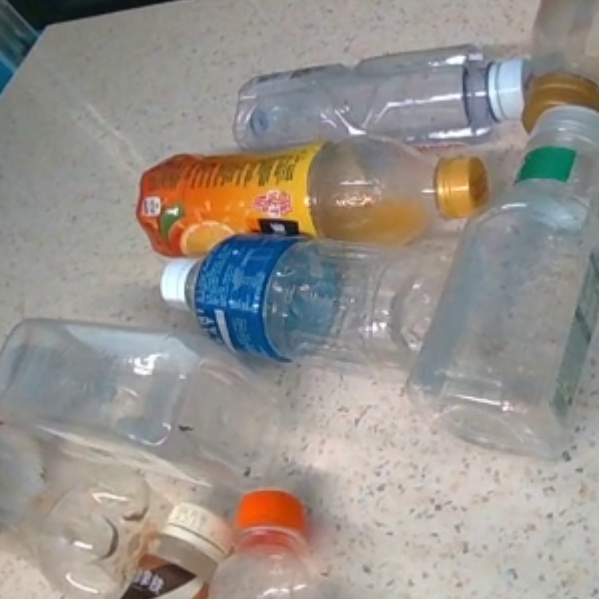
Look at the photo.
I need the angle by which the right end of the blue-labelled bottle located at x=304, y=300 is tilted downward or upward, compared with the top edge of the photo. 7° downward
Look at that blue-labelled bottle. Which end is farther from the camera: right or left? the left end
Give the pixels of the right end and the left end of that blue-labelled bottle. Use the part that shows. x=447, y=317 and x=161, y=283
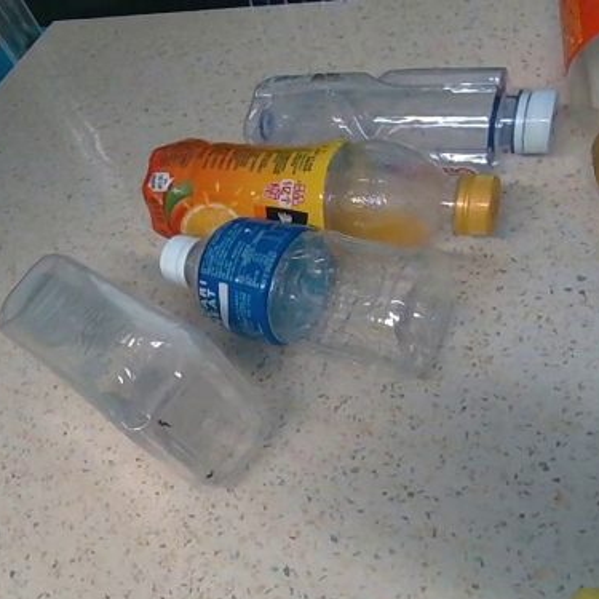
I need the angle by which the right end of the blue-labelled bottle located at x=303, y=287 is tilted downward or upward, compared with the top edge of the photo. 13° downward
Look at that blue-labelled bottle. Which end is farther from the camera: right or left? the left end
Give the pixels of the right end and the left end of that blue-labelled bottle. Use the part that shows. x=449, y=322 and x=161, y=254
